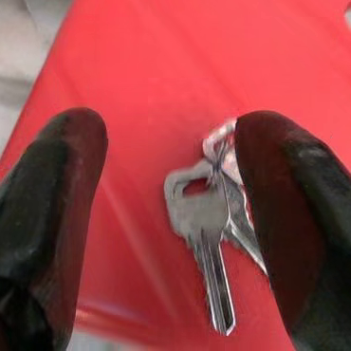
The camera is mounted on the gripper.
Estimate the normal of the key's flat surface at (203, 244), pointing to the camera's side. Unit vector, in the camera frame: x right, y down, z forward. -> (-0.05, -0.28, -0.96)
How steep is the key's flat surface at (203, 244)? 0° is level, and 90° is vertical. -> 1 deg
